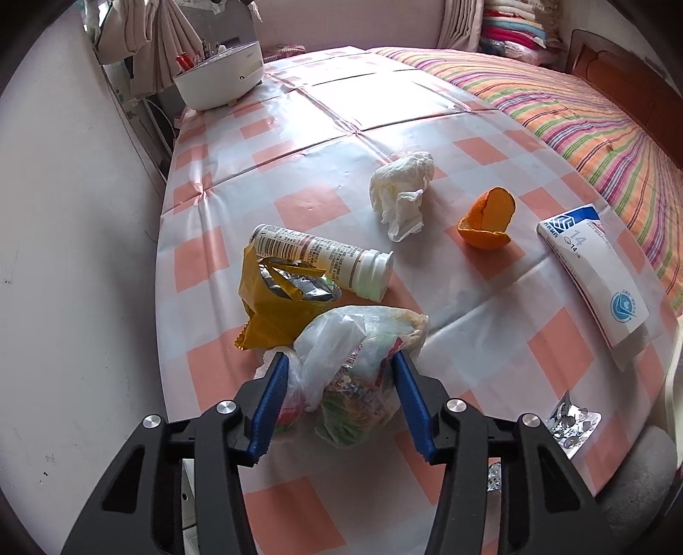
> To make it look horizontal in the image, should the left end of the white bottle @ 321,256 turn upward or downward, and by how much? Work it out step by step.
Ends: left 251,233; right 390,280
Result: Turn it downward by 19 deg.
